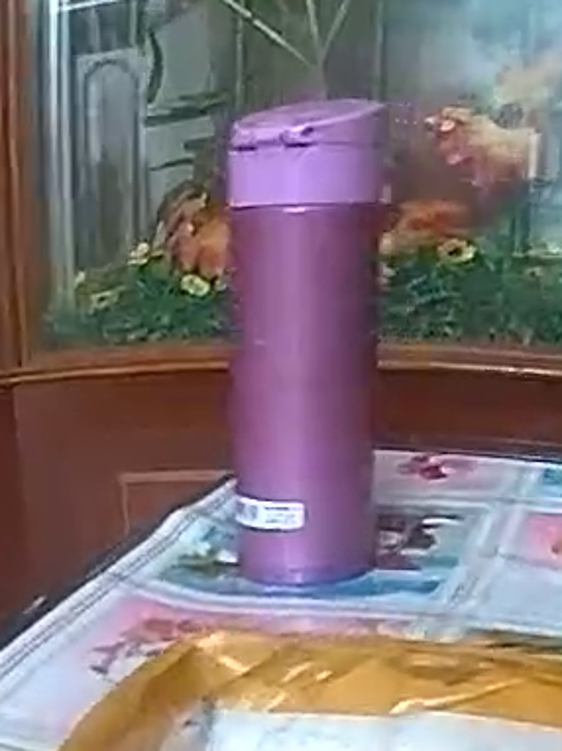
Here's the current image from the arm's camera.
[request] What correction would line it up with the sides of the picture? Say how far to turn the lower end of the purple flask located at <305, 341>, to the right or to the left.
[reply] Turn it right by 2 degrees
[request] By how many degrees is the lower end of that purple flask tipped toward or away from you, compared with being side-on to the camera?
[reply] Away by 6 degrees
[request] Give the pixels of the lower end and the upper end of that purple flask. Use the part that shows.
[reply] <298, 588> and <317, 99>
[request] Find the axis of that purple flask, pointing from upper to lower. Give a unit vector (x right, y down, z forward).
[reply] x=0.00, y=0.99, z=0.13
